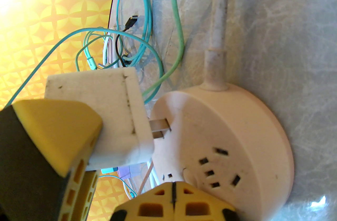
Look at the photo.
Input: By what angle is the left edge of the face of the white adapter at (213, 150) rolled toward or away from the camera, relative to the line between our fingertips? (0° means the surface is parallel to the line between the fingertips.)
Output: Away from the camera by 57 degrees
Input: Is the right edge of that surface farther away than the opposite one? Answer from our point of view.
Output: No
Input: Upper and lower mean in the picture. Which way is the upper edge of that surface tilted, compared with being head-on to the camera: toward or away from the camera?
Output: Toward the camera
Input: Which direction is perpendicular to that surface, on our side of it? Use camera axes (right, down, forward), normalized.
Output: [-0.85, 0.21, -0.49]
